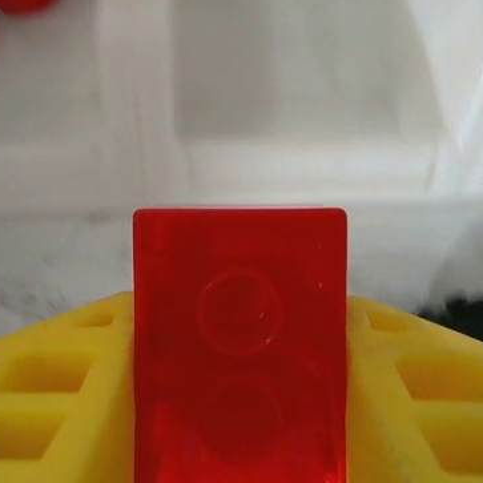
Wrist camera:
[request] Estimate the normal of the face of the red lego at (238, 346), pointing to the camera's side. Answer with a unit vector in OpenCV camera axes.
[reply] x=0.02, y=0.14, z=-0.99
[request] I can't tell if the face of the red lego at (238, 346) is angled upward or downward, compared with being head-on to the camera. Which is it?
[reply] Down
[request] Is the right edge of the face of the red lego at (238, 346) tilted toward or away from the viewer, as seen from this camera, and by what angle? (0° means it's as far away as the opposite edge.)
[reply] Away by 1 deg
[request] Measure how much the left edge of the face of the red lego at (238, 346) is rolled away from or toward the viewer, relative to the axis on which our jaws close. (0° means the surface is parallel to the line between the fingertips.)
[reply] Toward by 2 deg
